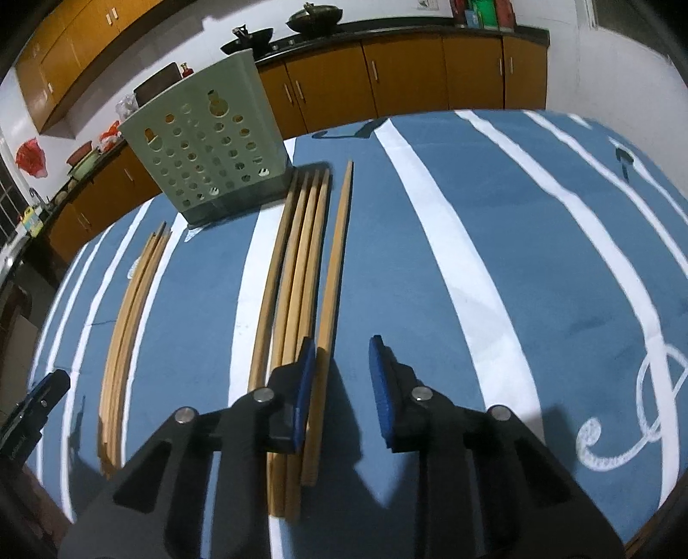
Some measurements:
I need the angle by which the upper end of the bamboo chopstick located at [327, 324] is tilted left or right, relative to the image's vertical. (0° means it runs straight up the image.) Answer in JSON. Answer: {"direction": "right", "degrees": 7}
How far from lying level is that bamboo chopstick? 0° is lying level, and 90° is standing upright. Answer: 1°.
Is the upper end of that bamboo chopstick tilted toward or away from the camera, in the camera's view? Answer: Away.
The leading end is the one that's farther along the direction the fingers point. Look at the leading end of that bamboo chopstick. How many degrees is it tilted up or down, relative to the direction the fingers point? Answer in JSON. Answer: {"direction": "up", "degrees": 39}
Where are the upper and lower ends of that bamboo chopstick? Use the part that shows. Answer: [350, 161] and [307, 485]
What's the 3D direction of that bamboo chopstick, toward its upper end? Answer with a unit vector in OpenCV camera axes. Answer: [0.08, -0.80, 0.60]
